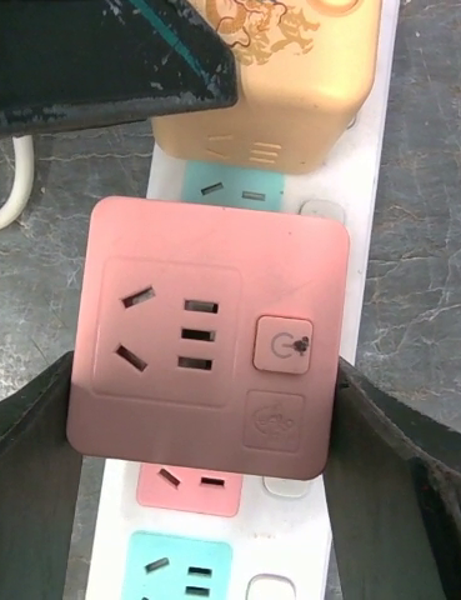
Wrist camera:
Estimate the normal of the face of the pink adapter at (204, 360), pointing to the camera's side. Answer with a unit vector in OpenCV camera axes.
x=0.03, y=-0.04, z=-1.00

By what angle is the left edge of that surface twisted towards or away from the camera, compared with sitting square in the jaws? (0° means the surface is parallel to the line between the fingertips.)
0°.

